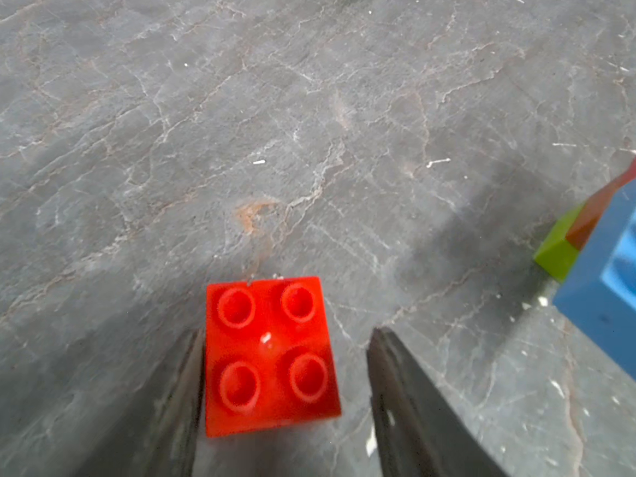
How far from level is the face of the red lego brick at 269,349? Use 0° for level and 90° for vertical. 6 degrees
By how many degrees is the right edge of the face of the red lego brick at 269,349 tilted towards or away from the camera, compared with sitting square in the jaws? 3 degrees away
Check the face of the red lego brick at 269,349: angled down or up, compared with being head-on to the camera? up
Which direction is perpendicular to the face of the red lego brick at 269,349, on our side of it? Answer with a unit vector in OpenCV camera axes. [0.12, -0.43, -0.89]
